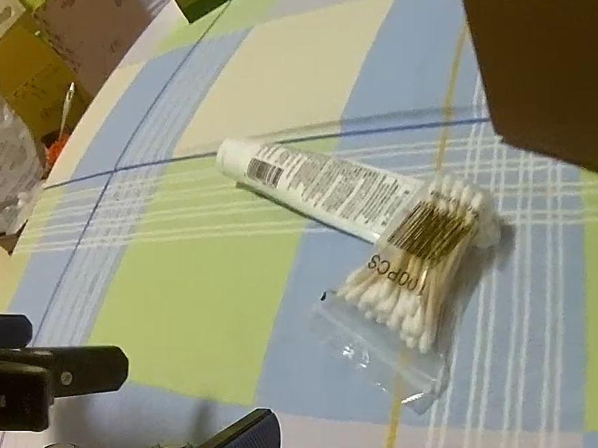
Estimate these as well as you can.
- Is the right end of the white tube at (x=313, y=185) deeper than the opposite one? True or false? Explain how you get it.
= Ends: right (x=410, y=219); left (x=217, y=153)
Axis, left to right (right, down, forward): [0.80, 0.31, -0.51]
Result: False
